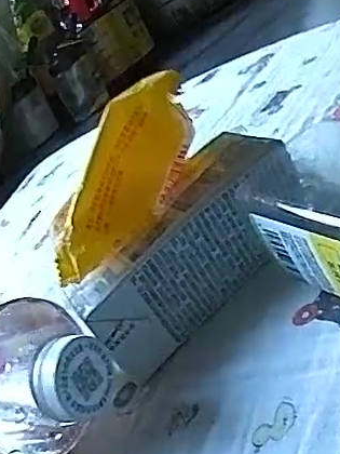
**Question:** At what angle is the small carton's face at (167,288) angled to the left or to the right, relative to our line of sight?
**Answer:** right by 21°

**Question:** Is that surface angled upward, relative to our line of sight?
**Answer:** no

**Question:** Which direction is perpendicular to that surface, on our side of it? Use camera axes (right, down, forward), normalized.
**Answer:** x=0.34, y=0.19, z=-0.92

